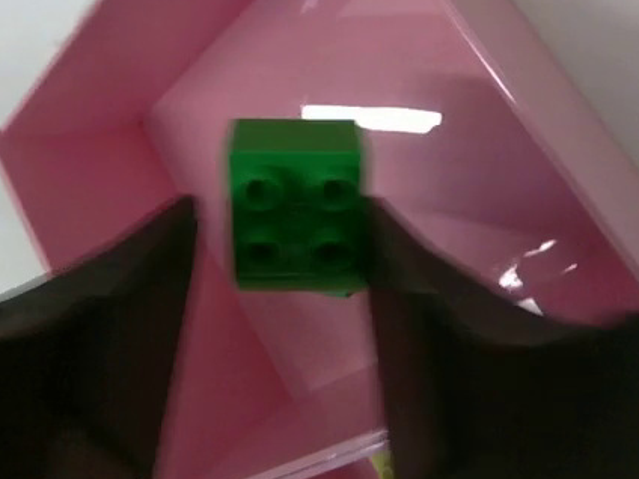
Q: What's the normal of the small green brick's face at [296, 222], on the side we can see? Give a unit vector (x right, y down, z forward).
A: [-0.06, 0.36, -0.93]
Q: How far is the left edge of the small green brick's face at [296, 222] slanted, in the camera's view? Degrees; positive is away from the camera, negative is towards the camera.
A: 6
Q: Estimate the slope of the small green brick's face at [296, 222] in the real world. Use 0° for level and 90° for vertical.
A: 28 deg
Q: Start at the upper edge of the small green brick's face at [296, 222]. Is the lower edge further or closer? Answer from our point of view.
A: Further
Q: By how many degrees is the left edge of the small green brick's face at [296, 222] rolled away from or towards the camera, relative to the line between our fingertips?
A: 5 deg away from the camera
